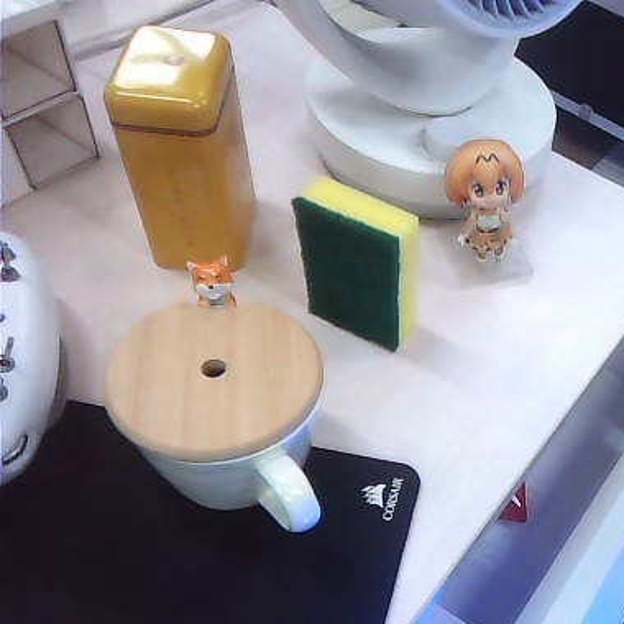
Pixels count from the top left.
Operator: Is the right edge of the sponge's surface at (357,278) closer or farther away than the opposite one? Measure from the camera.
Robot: closer
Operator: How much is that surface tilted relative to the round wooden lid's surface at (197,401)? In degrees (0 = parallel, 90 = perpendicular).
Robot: 89 degrees
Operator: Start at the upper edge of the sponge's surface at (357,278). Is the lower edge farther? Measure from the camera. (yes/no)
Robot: yes
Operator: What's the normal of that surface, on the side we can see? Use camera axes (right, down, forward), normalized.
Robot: [-0.53, 0.64, -0.56]
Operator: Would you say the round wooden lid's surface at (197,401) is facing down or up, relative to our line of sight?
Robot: up
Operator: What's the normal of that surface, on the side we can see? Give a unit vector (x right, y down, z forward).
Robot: [-0.06, -0.67, -0.74]
